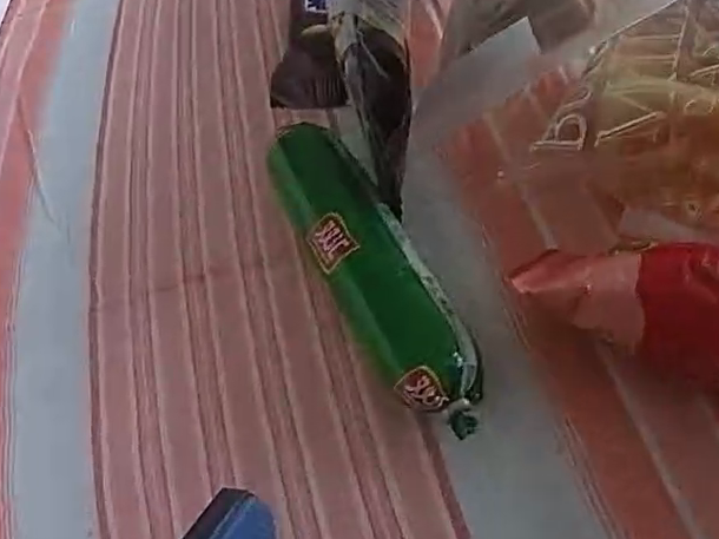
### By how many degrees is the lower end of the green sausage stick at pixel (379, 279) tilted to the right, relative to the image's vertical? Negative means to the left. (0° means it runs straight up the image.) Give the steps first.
Ends: lower (474, 431); upper (290, 125)
Result: 31

